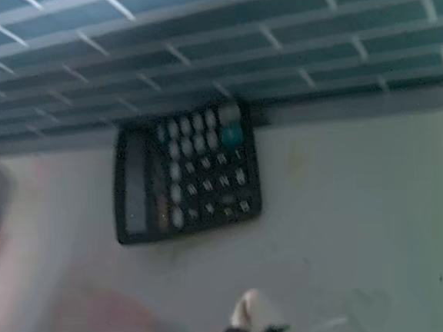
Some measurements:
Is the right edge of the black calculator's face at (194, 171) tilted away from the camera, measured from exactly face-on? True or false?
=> False.
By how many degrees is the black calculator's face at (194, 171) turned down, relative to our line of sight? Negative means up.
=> -16
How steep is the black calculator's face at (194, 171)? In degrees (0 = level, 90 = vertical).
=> 7°.
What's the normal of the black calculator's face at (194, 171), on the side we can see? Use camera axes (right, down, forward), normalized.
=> [-0.37, -0.26, -0.89]
